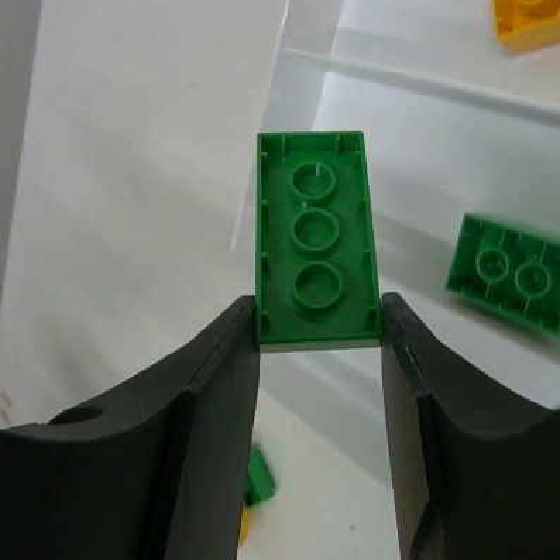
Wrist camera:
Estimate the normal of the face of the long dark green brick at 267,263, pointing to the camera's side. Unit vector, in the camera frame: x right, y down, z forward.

(-0.04, -0.43, -0.90)

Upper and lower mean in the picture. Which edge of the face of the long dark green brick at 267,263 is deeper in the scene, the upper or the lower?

the upper edge

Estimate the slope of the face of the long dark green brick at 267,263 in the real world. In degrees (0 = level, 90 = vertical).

52°

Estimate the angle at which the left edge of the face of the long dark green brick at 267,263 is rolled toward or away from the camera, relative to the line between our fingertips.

4° toward the camera

